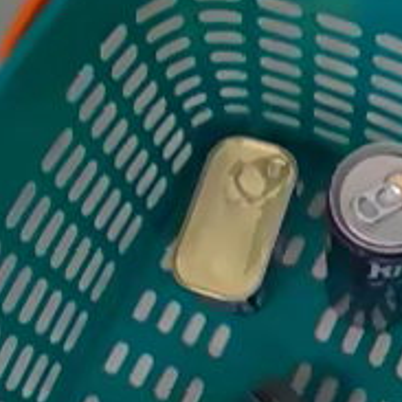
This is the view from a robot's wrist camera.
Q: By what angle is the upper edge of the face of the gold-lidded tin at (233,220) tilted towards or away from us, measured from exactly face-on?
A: Away by 21 degrees.
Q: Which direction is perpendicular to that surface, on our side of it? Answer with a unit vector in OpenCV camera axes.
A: [-0.14, -0.38, -0.92]
